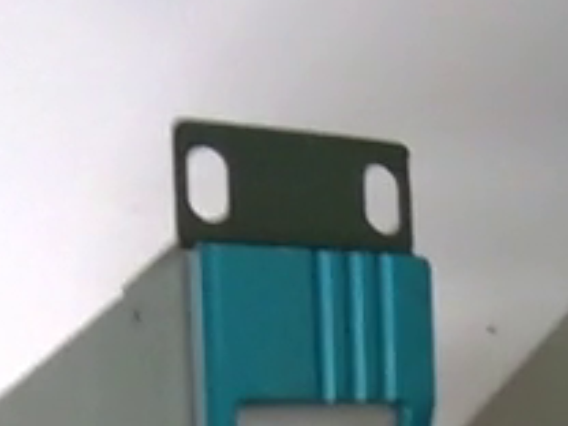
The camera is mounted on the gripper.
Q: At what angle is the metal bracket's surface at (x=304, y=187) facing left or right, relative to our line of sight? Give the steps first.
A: Normal (right, down, forward): [0.38, -0.32, -0.87]
Result: right by 25°
